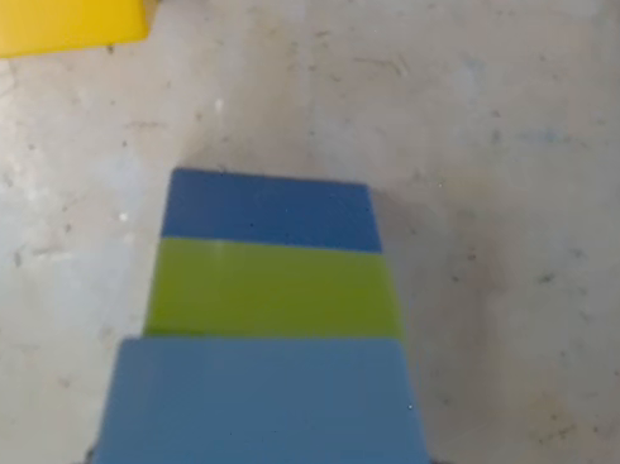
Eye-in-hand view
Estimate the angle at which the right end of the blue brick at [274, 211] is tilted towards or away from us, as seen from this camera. away by 1°
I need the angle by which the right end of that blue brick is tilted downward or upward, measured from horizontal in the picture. down by 5°
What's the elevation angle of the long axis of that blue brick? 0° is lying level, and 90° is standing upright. 2°
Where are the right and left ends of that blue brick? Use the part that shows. [383, 221] and [165, 201]
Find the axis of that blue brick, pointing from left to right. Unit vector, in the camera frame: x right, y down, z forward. [0.99, 0.07, 0.07]
